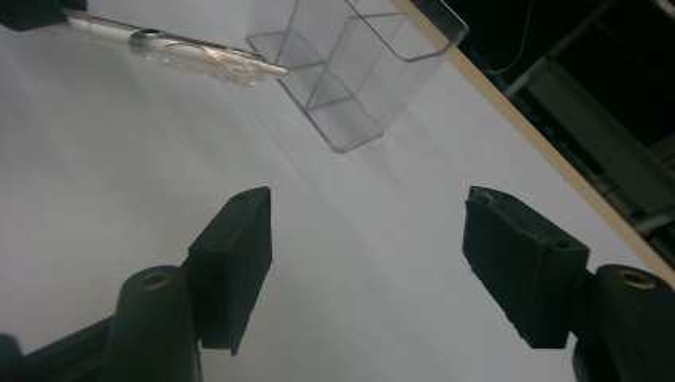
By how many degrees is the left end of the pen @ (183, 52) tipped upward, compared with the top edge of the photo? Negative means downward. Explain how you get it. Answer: Ends: left (48, 17); right (286, 79)
Result: 15
